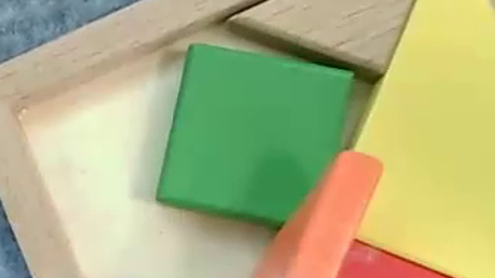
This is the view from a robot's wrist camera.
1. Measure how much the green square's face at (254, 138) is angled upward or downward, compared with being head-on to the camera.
Upward by 7°.
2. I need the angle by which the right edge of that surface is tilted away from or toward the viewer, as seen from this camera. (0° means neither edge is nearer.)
Away from the viewer by 5°.
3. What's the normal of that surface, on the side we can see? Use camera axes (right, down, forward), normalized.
(0.08, -0.13, -0.99)
